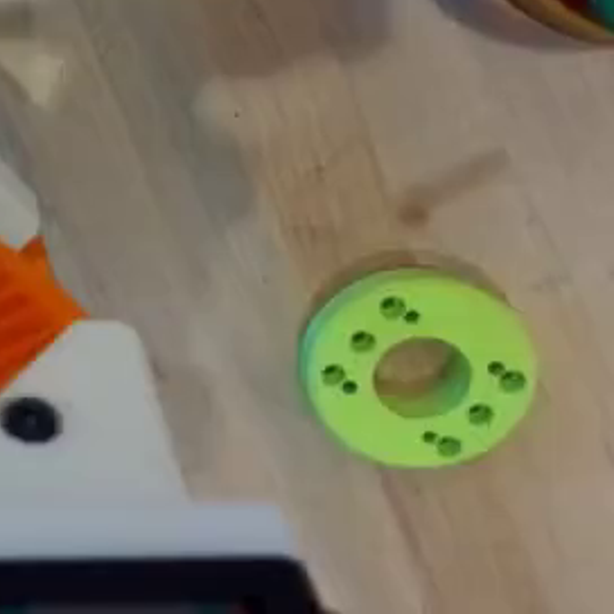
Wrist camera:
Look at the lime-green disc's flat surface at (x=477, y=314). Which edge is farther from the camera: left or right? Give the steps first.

Normal (right, down, forward): (0.22, 0.34, -0.91)
Result: The right edge

